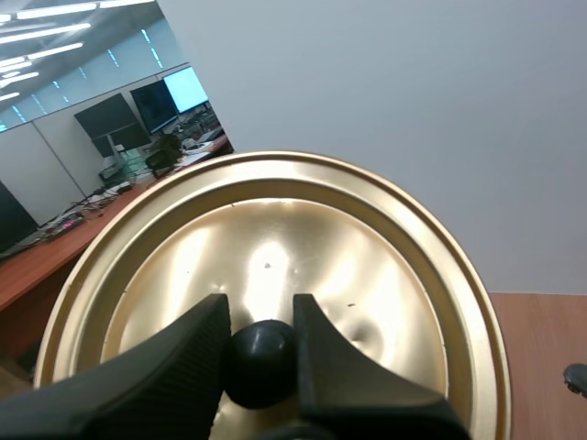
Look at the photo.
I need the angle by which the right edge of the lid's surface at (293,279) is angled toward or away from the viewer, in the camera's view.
6° toward the viewer

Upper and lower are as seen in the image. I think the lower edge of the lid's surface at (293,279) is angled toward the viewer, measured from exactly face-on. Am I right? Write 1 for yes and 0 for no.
1

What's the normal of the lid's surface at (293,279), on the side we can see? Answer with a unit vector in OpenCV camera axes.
x=-0.10, y=-0.33, z=-0.94

